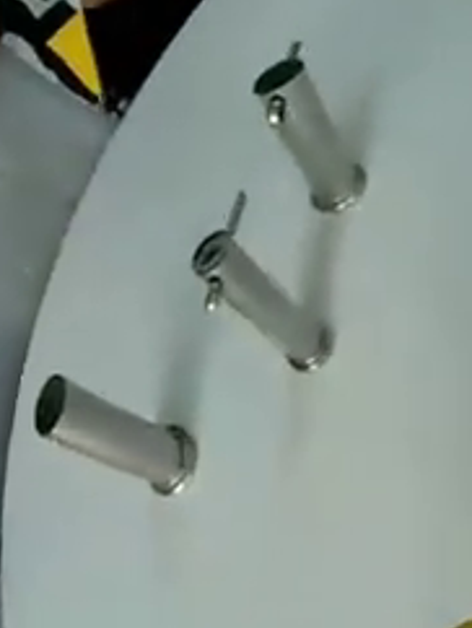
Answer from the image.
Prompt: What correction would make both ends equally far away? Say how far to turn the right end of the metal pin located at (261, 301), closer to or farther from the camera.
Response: Turn it closer to the camera by 48°.

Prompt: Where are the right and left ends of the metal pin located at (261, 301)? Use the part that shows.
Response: (325, 357) and (201, 243)

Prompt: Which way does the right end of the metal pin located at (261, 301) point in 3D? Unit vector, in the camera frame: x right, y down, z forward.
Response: [0.57, 0.43, 0.71]

